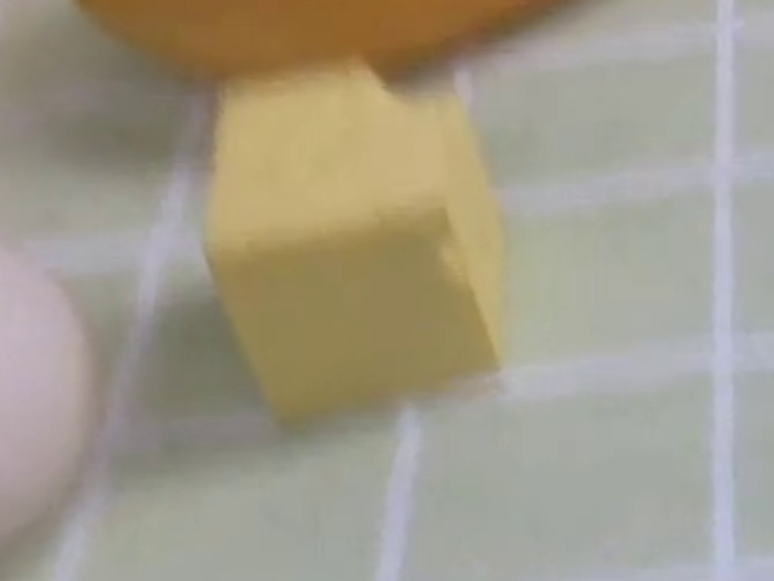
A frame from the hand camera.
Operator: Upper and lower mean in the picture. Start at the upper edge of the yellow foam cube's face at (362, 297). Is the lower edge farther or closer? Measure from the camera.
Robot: Farther
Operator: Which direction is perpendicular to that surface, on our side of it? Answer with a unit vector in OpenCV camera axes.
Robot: x=-0.03, y=0.65, z=-0.76
